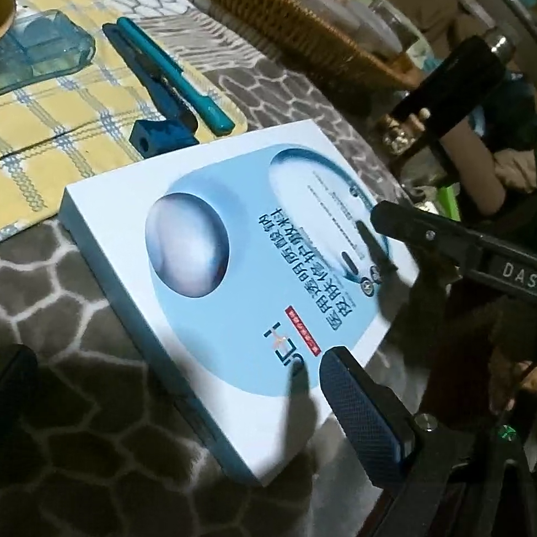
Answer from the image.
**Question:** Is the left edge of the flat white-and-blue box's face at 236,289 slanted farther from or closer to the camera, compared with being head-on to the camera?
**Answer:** Closer to the camera

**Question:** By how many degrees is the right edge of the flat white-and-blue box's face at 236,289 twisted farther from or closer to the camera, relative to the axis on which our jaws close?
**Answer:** 20 deg farther from the camera

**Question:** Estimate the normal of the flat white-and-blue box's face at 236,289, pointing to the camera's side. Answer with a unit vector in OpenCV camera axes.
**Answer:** [0.56, -0.40, -0.72]

